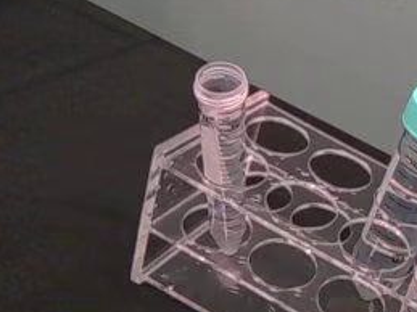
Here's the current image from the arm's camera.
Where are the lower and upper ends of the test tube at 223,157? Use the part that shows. 227,253 and 220,63
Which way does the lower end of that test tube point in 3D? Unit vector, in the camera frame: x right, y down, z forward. x=0.05, y=0.68, z=0.73
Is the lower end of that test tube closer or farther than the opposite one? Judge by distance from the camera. farther
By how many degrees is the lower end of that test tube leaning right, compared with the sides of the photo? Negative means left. 2
